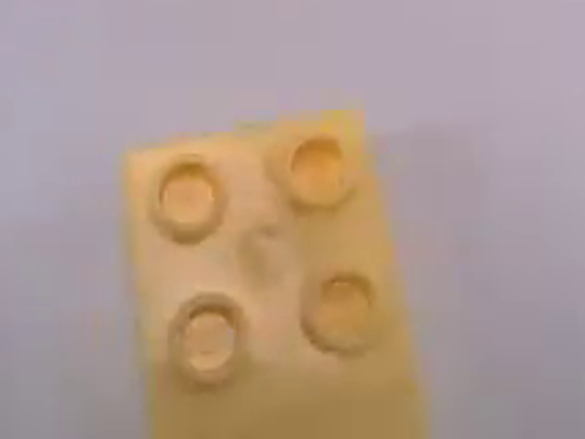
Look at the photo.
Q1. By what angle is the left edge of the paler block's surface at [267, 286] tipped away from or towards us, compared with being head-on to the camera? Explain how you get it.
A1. Normal (right, down, forward): [0.12, -0.21, -0.97]
Result: 6 degrees towards

